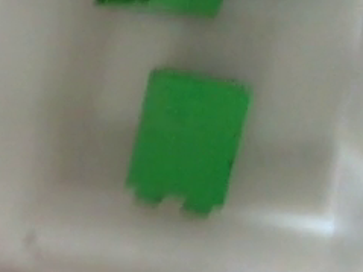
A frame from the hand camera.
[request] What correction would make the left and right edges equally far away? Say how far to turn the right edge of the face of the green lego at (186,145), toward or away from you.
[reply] Turn it away from me by 4 degrees.
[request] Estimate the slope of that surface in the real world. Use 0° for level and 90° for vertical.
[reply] 1 degree.
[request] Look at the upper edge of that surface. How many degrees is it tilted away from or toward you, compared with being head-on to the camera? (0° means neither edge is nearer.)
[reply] Toward me by 8 degrees.
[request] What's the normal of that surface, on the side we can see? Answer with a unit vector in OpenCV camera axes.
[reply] x=-0.08, y=0.13, z=-0.99
